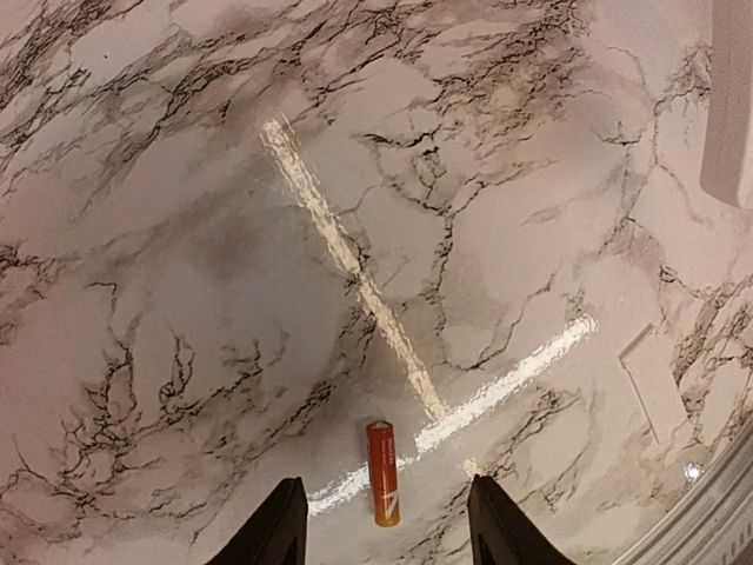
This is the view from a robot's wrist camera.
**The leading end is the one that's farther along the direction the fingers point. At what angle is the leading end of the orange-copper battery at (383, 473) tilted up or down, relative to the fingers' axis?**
67° up

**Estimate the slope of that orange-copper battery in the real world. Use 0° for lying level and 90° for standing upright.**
1°

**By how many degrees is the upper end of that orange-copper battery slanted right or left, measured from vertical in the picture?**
5° left

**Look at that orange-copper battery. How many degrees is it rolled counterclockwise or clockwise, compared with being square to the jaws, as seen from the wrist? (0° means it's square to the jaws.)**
4° counterclockwise

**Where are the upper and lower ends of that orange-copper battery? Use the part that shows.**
(378, 420) and (388, 526)

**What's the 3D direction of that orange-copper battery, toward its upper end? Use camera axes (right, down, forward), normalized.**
(-0.08, -1.00, 0.00)

